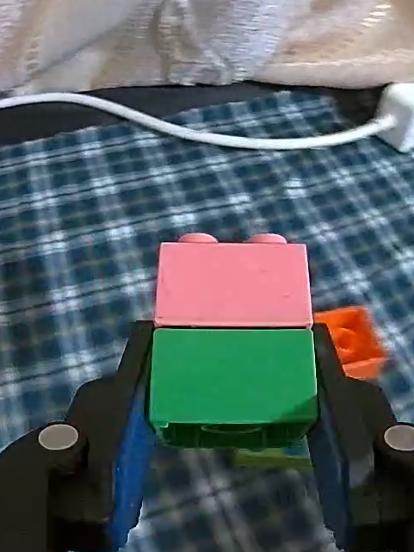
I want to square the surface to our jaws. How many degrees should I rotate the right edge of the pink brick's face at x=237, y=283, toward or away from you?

0°

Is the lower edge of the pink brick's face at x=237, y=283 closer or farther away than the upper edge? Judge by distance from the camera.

Closer

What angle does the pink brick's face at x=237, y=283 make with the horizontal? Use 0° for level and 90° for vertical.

12°

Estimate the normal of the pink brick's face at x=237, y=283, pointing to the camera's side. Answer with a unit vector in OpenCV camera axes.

(-0.03, -0.47, -0.88)

